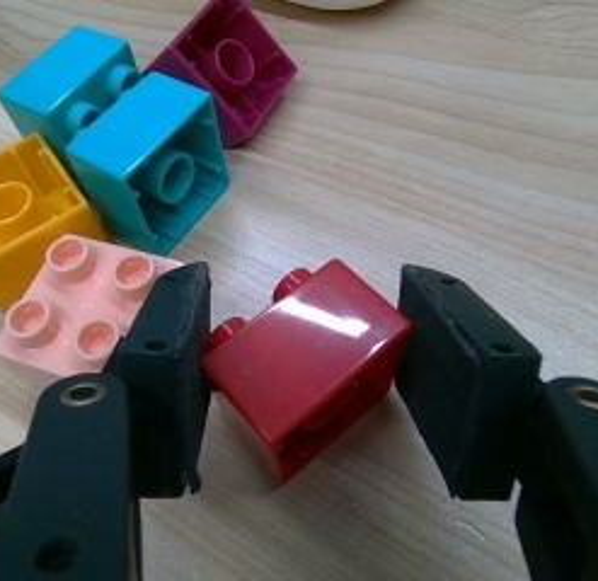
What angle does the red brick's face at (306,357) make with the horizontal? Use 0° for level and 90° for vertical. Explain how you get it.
Normal (right, down, forward): (-0.02, -0.56, -0.83)
Up: (-0.03, -0.51, -0.86)
Result: 4 degrees
